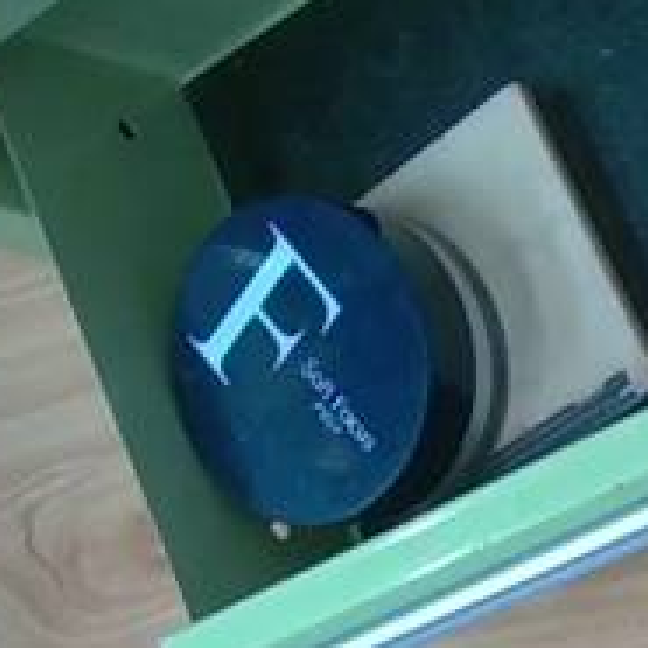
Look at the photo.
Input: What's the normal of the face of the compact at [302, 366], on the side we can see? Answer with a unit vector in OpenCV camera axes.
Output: x=-0.63, y=-0.06, z=-0.77
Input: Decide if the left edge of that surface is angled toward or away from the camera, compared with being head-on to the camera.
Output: away from the camera
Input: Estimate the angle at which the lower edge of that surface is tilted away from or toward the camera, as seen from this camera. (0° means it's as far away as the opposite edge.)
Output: 3 degrees toward the camera
